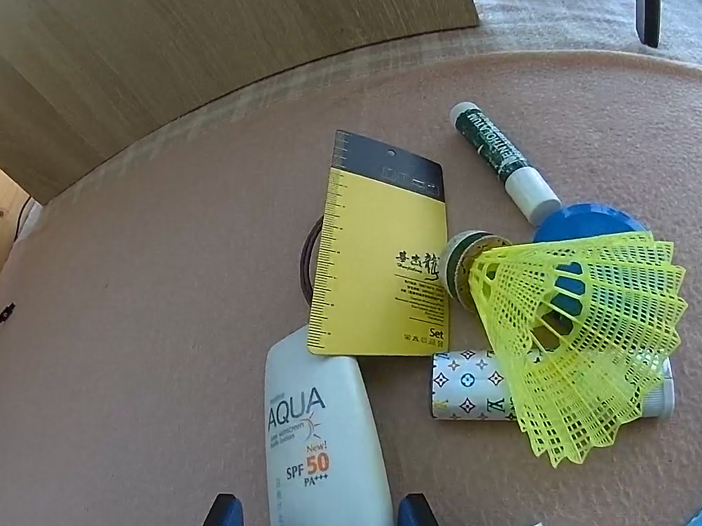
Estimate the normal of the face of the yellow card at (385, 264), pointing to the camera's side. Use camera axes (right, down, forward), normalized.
(0.24, -0.43, -0.87)

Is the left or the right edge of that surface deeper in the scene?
the right edge

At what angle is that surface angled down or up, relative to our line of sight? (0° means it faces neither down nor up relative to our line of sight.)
up by 27°

